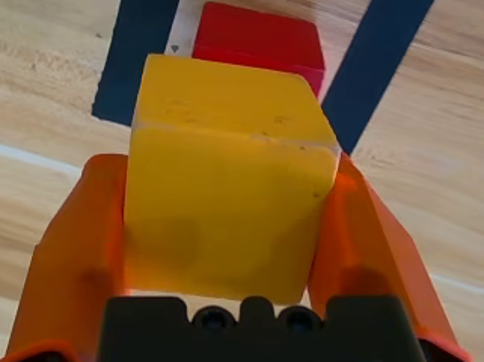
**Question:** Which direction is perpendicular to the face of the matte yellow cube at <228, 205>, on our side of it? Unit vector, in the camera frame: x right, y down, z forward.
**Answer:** [0.05, 0.51, -0.86]

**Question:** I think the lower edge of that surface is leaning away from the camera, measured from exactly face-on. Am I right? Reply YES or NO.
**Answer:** YES

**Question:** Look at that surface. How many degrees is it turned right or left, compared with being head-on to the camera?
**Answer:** 2° right

